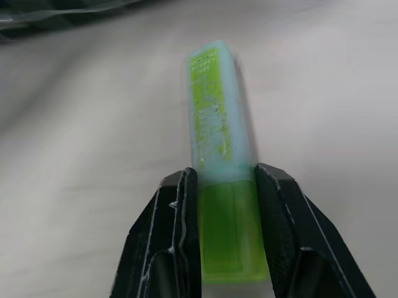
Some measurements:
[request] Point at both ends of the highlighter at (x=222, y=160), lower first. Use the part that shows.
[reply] (x=239, y=282) and (x=205, y=44)
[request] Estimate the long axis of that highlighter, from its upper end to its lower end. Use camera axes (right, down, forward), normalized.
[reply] [0.08, 0.87, -0.49]
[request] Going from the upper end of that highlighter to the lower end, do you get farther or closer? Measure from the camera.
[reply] closer
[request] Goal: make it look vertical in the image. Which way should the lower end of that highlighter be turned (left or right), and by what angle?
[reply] turn it left by 8°
